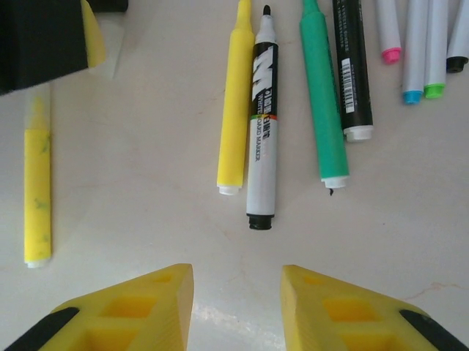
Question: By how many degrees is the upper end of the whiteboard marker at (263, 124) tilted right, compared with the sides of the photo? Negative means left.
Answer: 1

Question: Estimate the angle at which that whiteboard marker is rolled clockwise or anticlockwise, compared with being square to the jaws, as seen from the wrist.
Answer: 1 degree clockwise.

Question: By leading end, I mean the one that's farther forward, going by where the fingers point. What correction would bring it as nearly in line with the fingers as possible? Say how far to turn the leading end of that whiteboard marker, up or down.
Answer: Turn it 63 degrees down.

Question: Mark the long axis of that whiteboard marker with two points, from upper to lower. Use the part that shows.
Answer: (265, 5) and (261, 230)

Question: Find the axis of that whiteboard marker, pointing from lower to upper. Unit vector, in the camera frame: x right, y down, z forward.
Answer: [0.02, -1.00, 0.00]

